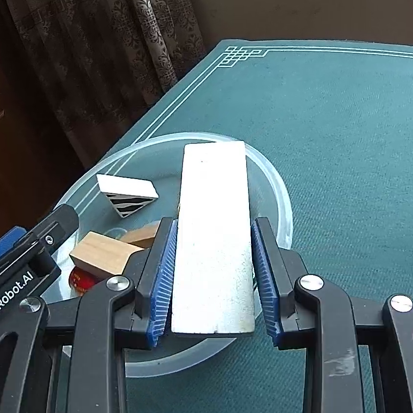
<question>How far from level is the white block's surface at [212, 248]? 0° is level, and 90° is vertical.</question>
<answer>14 degrees</answer>
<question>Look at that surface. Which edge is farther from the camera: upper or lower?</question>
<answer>upper</answer>
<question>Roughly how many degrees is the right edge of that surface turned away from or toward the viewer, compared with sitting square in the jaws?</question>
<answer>toward by 6 degrees</answer>
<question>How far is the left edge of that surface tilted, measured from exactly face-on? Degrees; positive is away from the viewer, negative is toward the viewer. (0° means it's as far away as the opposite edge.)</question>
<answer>7</answer>
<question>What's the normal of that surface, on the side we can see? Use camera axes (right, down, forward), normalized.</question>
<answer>x=-0.12, y=-0.50, z=-0.86</answer>
